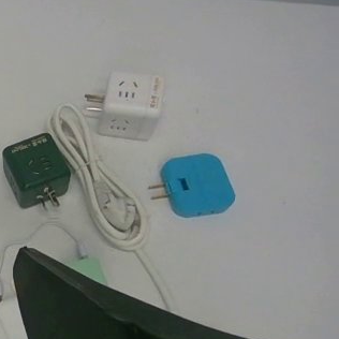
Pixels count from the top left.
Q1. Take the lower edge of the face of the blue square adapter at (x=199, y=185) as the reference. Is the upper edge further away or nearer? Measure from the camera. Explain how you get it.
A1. Normal (right, down, forward): (0.17, -0.43, -0.89)
Result: Further away.

